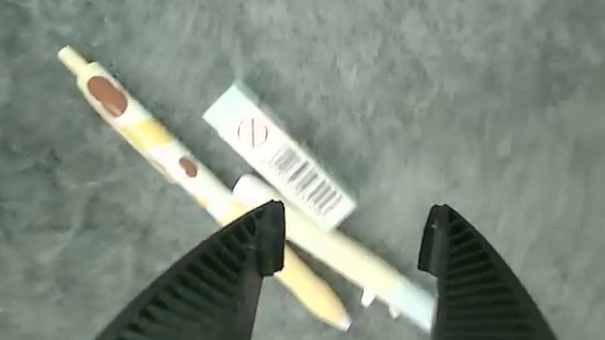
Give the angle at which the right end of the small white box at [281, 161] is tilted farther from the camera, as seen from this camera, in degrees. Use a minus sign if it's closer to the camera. 3
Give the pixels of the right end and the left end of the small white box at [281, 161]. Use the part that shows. [344, 220] and [216, 100]
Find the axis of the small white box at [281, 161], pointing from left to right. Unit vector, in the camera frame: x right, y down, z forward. [0.72, 0.68, 0.10]
